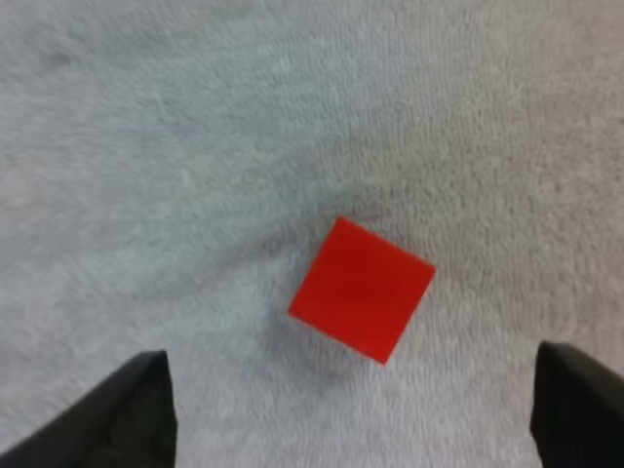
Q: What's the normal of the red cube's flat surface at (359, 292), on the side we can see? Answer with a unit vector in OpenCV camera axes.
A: (-0.08, -0.07, -0.99)
